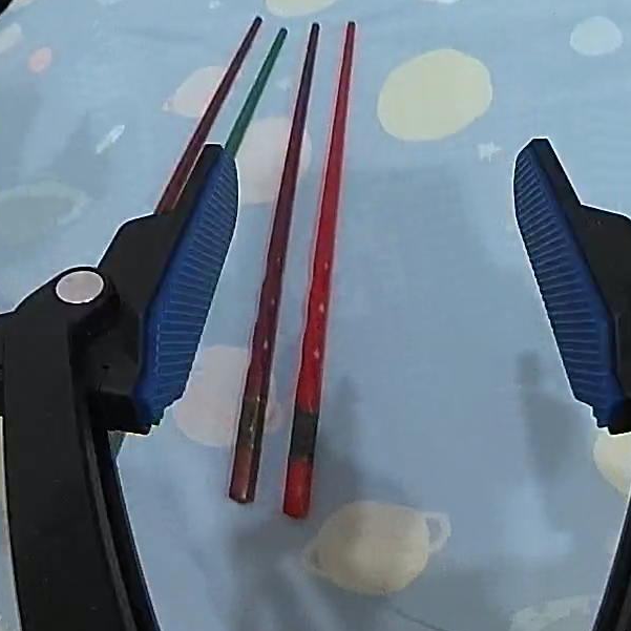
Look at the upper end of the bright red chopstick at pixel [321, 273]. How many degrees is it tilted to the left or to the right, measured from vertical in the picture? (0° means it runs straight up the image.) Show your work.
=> Ends: upper [351, 22]; lower [295, 518]
Result: 6° right
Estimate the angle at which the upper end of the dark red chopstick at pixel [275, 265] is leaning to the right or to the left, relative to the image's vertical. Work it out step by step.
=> Ends: upper [315, 23]; lower [241, 502]
Result: 9° right
